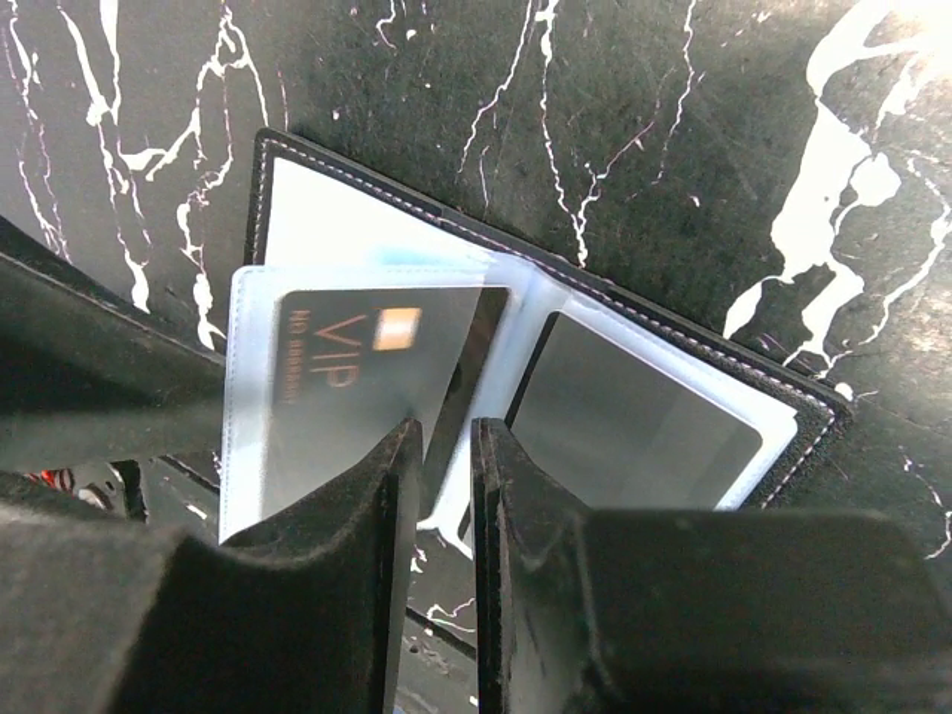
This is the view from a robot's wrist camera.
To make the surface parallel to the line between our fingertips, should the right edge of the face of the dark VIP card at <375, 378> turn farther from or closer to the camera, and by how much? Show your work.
Normal (right, down, forward): (0.44, 0.59, -0.68)
Line between the fingertips: (1.00, 0.00, 0.03)
Result: Turn it closer to the camera by 25 degrees.
